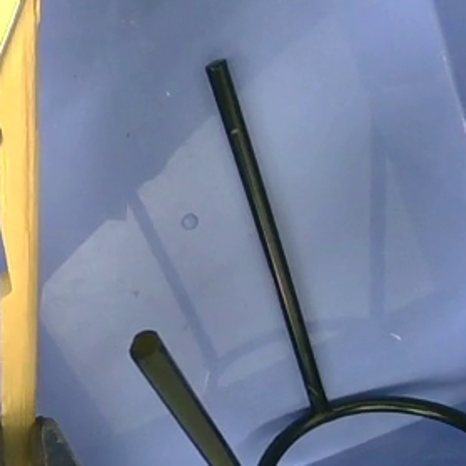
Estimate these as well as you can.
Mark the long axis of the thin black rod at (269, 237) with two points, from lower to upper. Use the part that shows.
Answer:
(321, 410) and (215, 61)
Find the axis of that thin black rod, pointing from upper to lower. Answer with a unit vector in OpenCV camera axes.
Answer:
x=0.30, y=0.87, z=0.39
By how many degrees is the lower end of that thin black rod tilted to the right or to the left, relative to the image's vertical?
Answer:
17° to the right
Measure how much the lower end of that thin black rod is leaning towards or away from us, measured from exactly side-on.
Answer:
26° away from us
